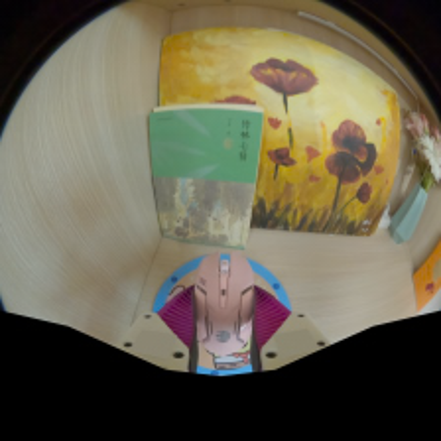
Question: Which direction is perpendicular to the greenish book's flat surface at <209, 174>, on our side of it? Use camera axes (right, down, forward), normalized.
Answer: [-0.16, 0.54, -0.82]

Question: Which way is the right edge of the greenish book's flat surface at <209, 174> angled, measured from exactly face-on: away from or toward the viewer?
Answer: Toward the viewer.

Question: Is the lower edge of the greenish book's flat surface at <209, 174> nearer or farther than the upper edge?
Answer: Farther.

